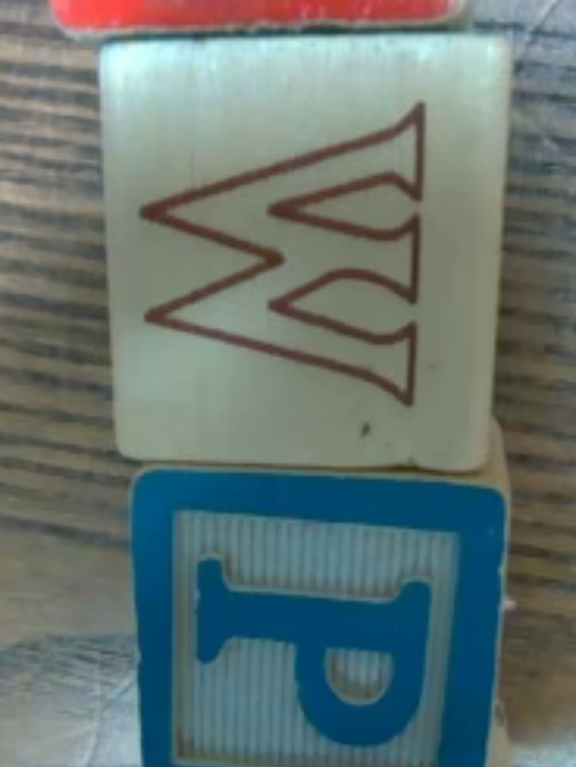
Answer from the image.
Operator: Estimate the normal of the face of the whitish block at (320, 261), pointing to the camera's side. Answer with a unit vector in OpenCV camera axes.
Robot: (-0.15, 0.14, -0.98)
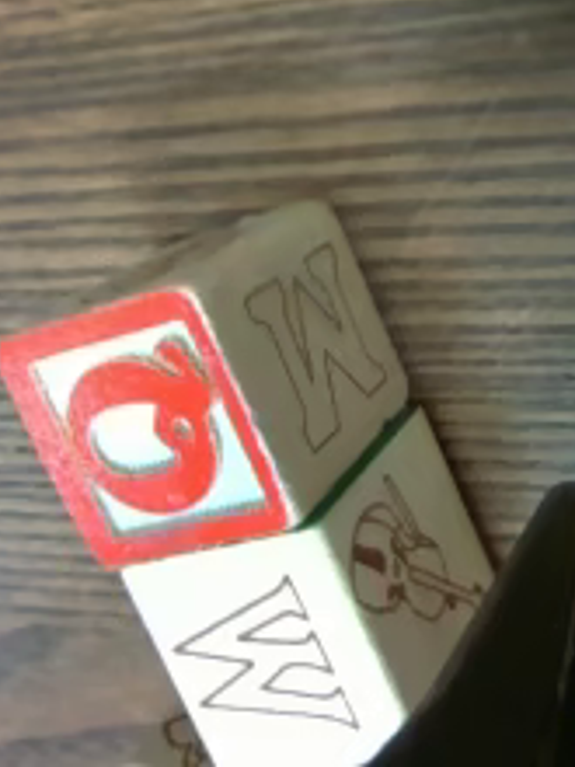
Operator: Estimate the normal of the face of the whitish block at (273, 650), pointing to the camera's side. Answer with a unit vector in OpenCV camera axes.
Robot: (-0.48, 0.44, -0.76)
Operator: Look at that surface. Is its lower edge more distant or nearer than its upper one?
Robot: More distant.
